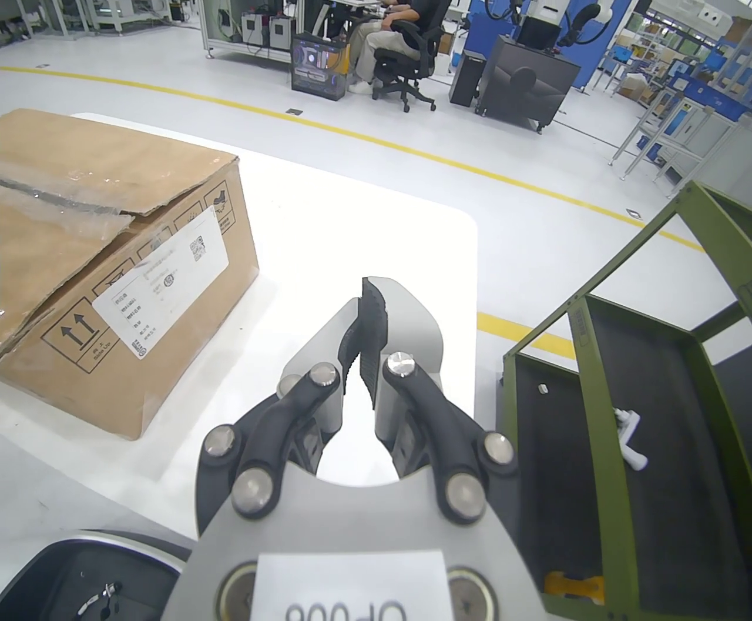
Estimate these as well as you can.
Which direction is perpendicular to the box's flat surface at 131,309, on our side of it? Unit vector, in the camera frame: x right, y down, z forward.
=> [0.95, 0.31, -0.03]
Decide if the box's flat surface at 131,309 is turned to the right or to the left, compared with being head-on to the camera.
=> to the right
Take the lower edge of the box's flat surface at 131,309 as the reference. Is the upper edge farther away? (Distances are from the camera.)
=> nope
